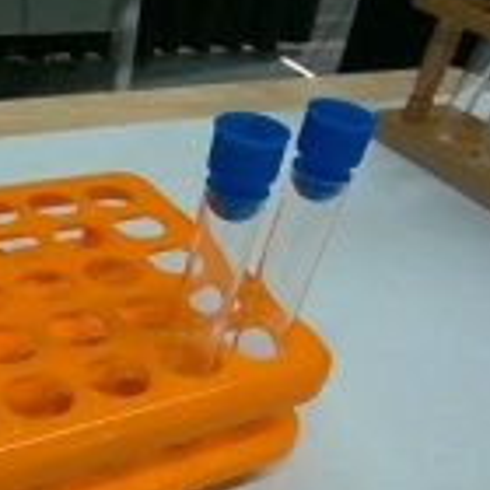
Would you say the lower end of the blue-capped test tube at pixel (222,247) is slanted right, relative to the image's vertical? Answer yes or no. no
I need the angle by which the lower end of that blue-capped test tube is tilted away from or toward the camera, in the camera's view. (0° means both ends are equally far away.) away by 37 degrees
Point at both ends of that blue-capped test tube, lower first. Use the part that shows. (187,373) and (259,114)
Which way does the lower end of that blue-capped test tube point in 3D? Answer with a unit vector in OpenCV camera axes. [-0.22, 0.79, 0.57]
